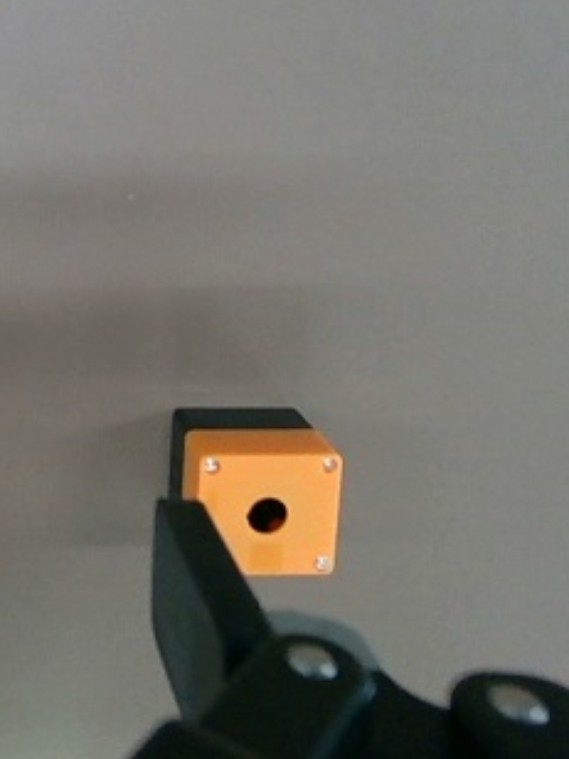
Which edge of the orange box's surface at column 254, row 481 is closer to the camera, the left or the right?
Left.
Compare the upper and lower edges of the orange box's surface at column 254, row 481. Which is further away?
Lower.
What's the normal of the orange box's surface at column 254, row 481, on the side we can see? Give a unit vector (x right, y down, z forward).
[0.30, 0.41, -0.86]
